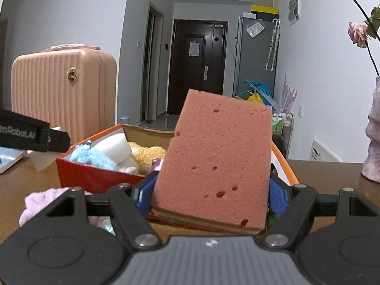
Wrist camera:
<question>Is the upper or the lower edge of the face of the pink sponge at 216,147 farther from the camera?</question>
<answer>Upper.</answer>
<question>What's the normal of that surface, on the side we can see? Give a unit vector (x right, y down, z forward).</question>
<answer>[0.01, -0.55, -0.84]</answer>
